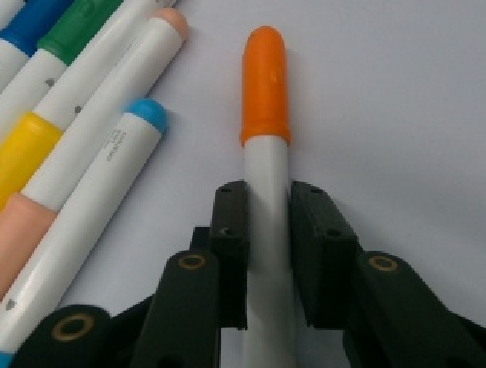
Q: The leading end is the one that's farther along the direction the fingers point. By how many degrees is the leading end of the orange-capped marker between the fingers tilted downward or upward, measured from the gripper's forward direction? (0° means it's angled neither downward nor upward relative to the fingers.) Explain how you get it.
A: Ends: upper <261, 26>; lower <272, 367>
Axis, lower to upper (right, down, forward): x=-0.01, y=-0.97, z=0.24
Fingers: x=-0.03, y=-0.31, z=0.95
Result: 58° up
